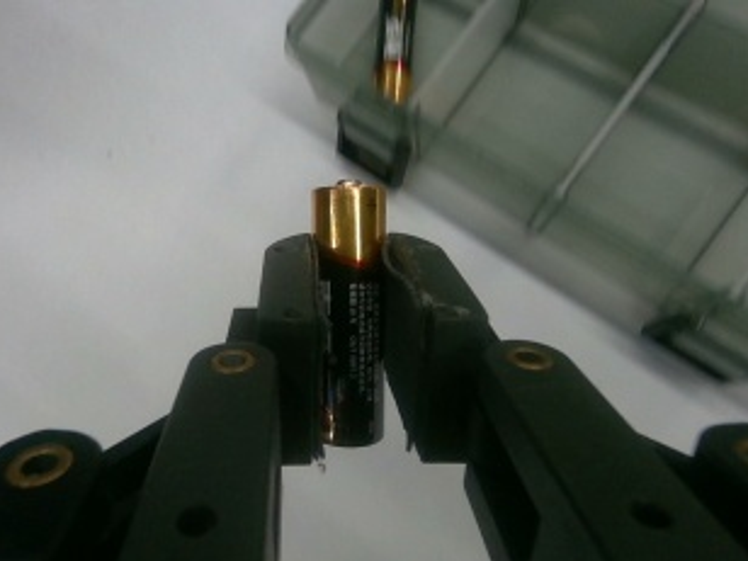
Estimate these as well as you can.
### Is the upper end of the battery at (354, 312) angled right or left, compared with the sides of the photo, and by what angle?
left by 1°

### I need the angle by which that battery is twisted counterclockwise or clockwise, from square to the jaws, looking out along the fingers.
counterclockwise by 2°

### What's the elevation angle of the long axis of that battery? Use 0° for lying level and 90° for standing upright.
15°

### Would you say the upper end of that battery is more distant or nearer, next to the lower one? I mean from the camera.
nearer

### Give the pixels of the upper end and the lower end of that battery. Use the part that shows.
(352, 180) and (355, 446)

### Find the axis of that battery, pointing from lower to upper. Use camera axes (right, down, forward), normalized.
x=-0.01, y=-0.99, z=-0.10

